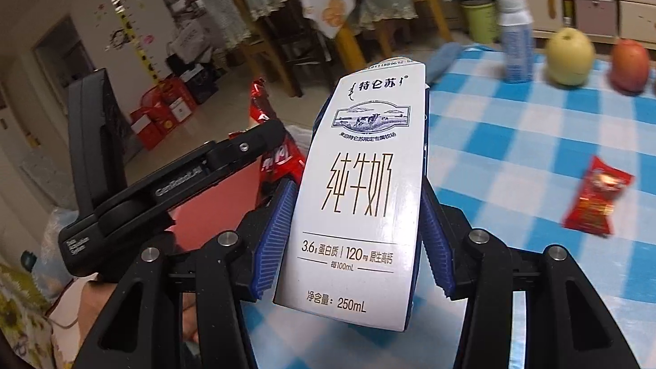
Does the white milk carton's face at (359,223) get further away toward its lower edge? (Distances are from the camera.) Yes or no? no
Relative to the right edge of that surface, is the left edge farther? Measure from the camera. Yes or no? yes
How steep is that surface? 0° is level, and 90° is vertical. 18 deg
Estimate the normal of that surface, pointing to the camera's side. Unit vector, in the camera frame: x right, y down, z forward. [-0.36, -0.40, -0.84]
